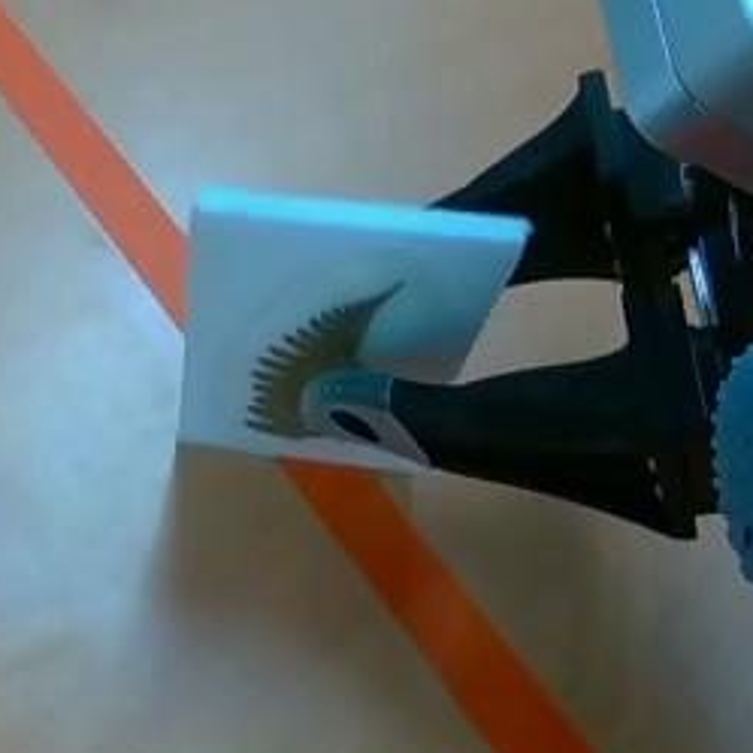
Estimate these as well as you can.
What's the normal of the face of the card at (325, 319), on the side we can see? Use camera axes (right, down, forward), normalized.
(-0.01, 0.83, -0.55)
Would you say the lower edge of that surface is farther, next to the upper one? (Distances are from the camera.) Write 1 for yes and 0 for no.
1
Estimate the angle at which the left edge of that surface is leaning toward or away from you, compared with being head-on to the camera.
3° away
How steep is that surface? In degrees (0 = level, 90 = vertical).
86°
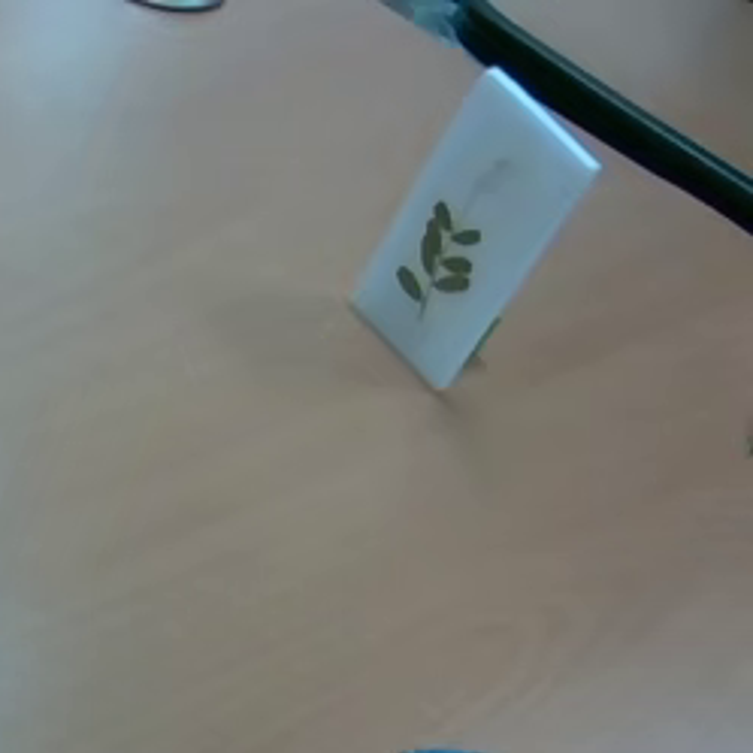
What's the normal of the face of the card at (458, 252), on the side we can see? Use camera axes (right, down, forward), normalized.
(-0.43, -0.26, -0.86)
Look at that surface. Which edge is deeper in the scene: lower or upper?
Upper
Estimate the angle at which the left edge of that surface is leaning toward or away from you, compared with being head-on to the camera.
25° away
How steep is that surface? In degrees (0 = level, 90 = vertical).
62°
